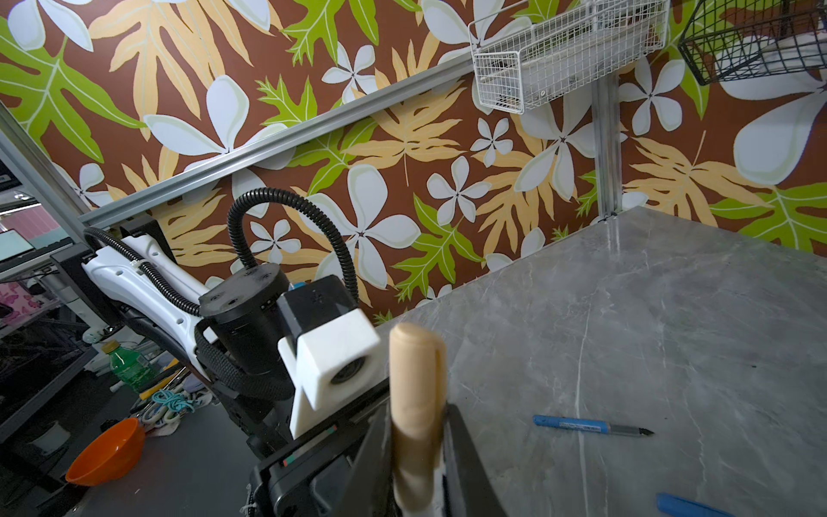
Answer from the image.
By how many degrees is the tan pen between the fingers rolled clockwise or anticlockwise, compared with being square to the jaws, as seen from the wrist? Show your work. Ends: upper 419,322; lower 414,511
Axis, lower to upper (right, down, forward): [0.03, -0.99, -0.13]
Fingers: [-0.01, -0.45, 0.89]
Result: 2° clockwise
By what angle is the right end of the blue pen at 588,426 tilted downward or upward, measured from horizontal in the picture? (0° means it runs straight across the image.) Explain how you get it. Ends: right 654,433; left 533,419
Result: 7° downward
